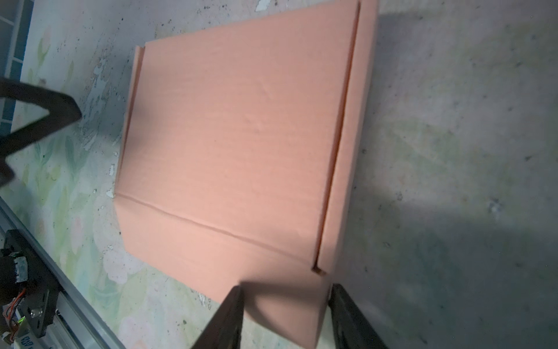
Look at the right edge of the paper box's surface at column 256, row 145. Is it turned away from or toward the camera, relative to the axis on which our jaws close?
Toward.

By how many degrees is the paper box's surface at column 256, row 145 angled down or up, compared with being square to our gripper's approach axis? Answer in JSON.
{"direction": "up", "degrees": 32}

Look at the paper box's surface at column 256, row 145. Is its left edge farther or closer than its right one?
Farther.

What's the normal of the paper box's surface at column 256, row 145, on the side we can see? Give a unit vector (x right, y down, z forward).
(-0.43, -0.11, -0.89)

